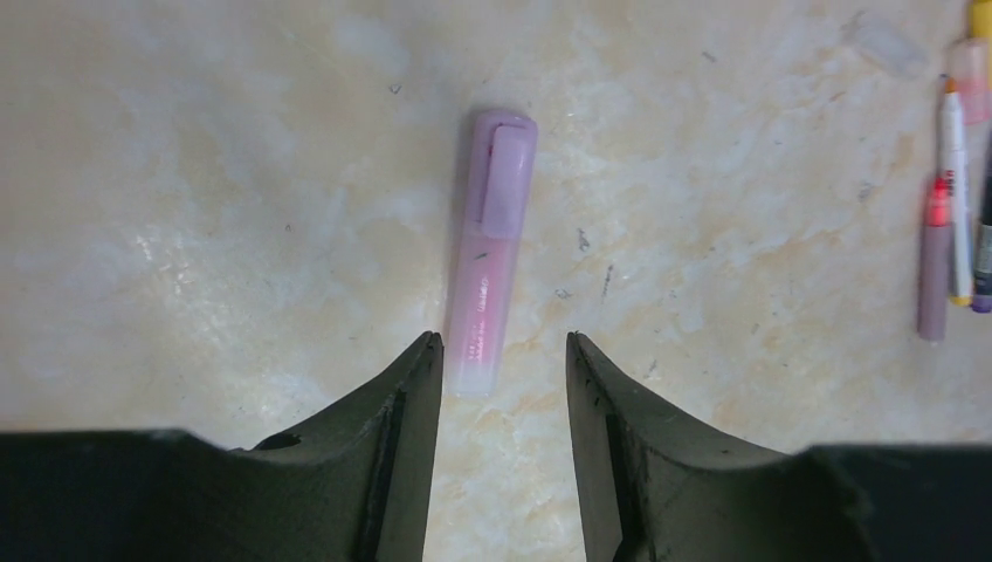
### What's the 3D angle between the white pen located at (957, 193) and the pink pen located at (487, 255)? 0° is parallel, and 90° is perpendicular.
35°

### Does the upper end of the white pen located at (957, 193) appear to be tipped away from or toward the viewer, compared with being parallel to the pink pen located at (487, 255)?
Toward

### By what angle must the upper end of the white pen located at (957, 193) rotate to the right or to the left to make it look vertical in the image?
Turn it 4° right

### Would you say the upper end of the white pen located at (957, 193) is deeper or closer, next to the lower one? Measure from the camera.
Closer

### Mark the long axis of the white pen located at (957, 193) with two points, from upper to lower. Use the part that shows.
(949, 77) and (966, 306)

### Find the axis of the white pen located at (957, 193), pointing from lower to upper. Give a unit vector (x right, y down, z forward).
x=-0.44, y=-0.81, z=-0.39

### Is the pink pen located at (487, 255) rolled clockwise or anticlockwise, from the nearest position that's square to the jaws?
Clockwise

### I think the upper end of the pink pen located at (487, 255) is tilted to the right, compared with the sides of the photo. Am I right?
Yes

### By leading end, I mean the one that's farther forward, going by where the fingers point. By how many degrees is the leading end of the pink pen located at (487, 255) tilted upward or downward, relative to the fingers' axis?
57° up

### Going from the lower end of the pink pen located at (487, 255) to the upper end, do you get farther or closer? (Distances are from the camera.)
Closer

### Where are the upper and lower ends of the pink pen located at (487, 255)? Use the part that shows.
(508, 111) and (467, 396)

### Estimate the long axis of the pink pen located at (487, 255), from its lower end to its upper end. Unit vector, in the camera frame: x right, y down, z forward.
x=0.14, y=-0.95, z=-0.28

